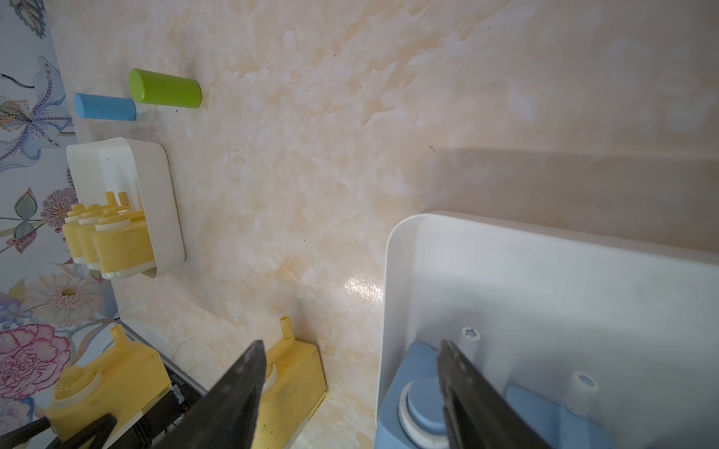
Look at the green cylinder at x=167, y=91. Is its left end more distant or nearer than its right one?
Nearer
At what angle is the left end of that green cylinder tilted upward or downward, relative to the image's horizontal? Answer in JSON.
{"direction": "up", "degrees": 12}
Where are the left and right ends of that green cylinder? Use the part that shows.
x=128, y=83 and x=201, y=98
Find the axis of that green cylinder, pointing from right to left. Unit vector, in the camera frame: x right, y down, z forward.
[-0.50, 0.19, -0.84]
